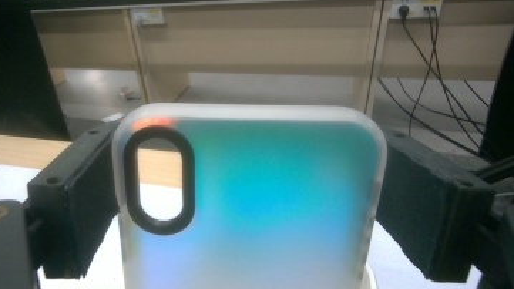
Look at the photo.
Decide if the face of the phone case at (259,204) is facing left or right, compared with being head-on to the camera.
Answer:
Right.
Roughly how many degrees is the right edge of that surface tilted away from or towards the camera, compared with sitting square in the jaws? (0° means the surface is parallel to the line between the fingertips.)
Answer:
0 degrees.
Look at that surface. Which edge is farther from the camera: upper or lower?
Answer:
Lower.
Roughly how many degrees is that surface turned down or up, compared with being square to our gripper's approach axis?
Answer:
Down by 1 degree.
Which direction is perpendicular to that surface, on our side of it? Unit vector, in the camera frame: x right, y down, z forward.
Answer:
[0.13, 0.41, -0.90]
